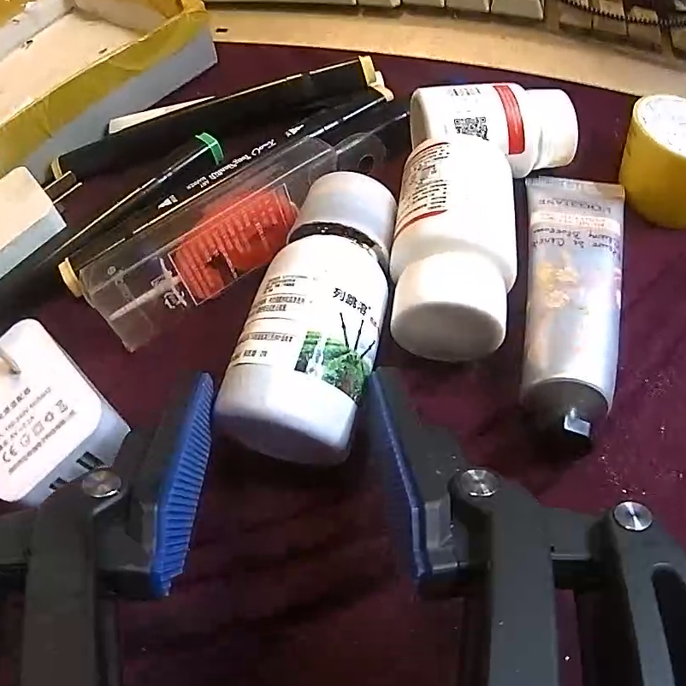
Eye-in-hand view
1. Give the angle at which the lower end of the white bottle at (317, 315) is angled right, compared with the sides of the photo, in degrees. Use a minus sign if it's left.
-16
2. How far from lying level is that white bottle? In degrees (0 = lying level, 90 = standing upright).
4 degrees
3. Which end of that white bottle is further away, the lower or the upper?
upper
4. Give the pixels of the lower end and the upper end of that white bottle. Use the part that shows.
(276, 457) and (356, 172)
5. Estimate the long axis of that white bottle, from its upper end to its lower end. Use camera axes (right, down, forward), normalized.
x=-0.20, y=0.84, z=-0.51
